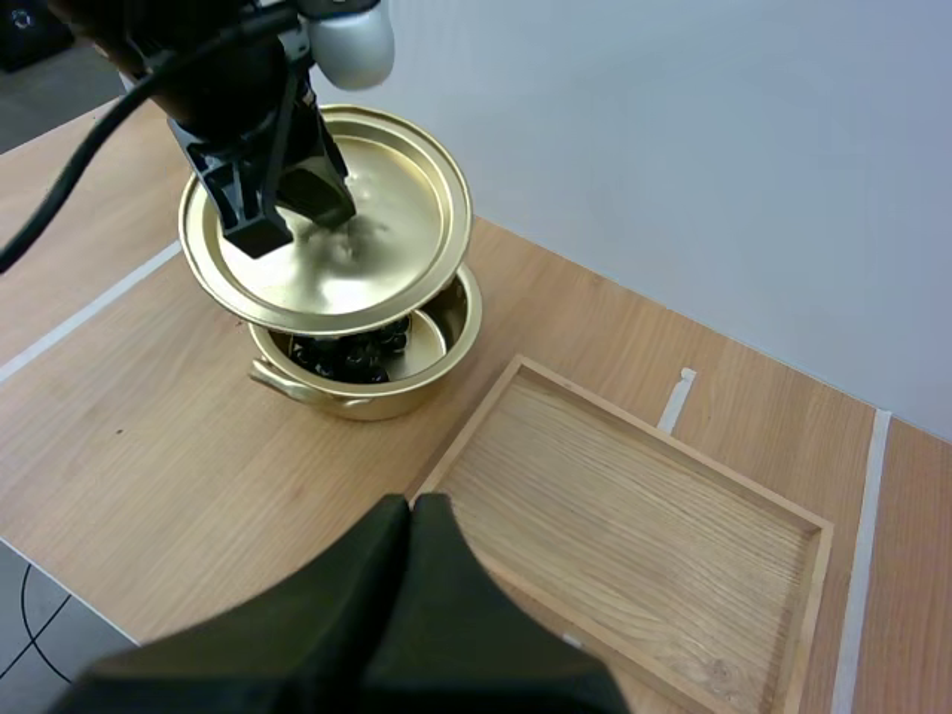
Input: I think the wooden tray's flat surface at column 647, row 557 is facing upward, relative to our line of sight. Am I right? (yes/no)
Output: yes
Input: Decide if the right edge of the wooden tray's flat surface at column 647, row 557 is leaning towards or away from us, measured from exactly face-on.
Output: away
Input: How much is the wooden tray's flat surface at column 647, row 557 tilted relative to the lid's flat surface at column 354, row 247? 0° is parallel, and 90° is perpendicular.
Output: 11°
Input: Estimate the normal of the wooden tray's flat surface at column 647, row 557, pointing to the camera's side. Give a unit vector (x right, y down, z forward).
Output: [0.11, -0.58, -0.81]
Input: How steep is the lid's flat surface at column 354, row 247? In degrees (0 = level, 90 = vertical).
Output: 11°
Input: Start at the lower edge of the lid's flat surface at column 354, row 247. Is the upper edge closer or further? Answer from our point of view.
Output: further
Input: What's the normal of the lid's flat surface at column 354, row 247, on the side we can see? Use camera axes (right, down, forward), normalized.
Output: [0.14, -0.42, -0.90]
